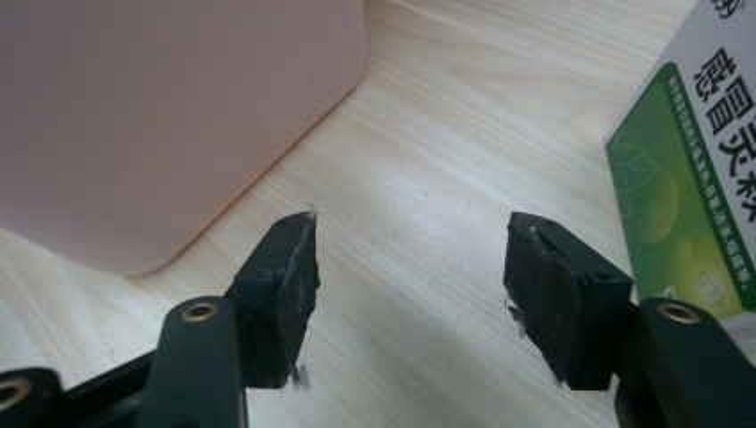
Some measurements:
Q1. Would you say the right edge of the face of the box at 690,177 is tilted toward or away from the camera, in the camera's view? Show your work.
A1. Normal (right, down, forward): x=-0.99, y=-0.07, z=0.10
Result: Toward.

